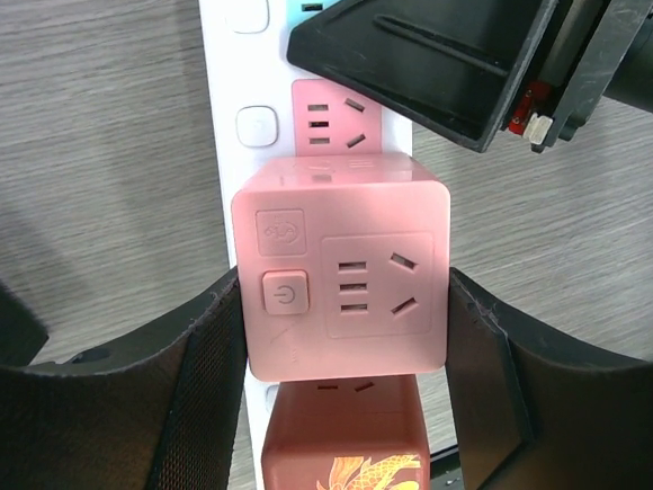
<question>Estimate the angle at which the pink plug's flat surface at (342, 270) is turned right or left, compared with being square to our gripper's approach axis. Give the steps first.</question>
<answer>Normal (right, down, forward): x=-0.03, y=0.28, z=-0.96
Fingers: x=0.04, y=-0.80, z=0.60
Result: Right by 2°.</answer>
